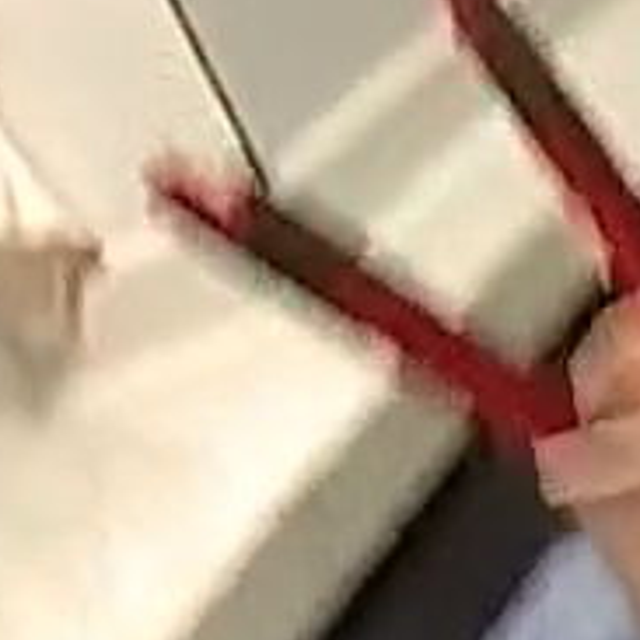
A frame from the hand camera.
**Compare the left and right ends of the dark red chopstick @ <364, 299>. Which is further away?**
the right end

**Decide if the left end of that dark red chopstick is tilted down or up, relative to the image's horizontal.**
up

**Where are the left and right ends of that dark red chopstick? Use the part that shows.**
<161, 160> and <570, 437>

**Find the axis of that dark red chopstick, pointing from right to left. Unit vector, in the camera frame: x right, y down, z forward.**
x=-0.80, y=-0.52, z=-0.30

